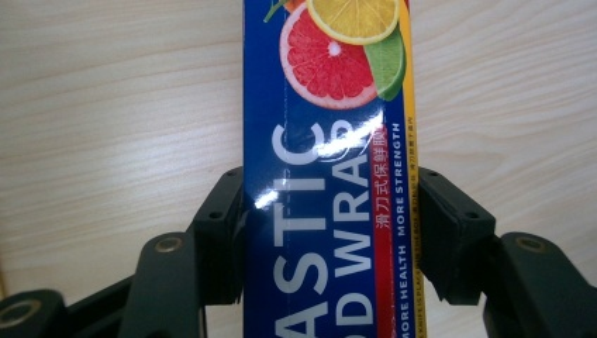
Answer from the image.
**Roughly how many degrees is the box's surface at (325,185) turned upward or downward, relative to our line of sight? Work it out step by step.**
Normal (right, down, forward): [0.04, -0.13, -0.99]
Result: upward by 4°

